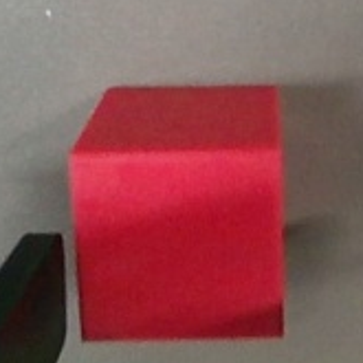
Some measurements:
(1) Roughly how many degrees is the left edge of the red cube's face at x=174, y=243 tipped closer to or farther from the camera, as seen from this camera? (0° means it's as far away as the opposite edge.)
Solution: farther by 7°
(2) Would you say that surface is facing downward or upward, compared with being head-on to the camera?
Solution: down
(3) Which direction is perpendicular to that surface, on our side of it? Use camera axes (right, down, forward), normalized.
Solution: x=-0.11, y=0.33, z=-0.94
